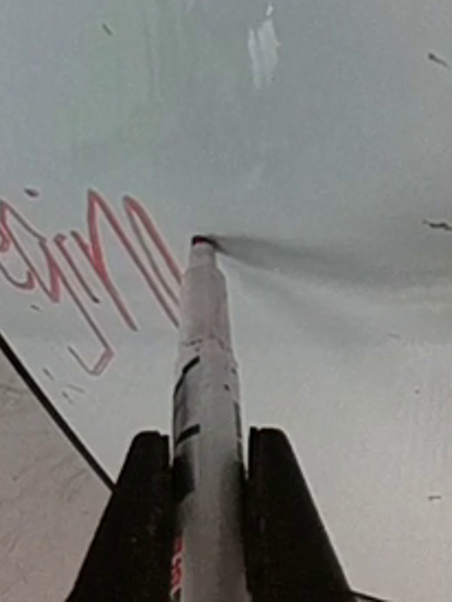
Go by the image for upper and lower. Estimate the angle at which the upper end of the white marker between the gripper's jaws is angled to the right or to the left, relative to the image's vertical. 0 deg
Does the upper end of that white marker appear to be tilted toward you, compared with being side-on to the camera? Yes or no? no
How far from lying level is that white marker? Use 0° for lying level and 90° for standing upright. 31 deg
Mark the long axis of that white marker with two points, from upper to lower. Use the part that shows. [205, 238] and [208, 601]
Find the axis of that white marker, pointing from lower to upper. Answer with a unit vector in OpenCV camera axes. [-0.03, -0.50, 0.87]
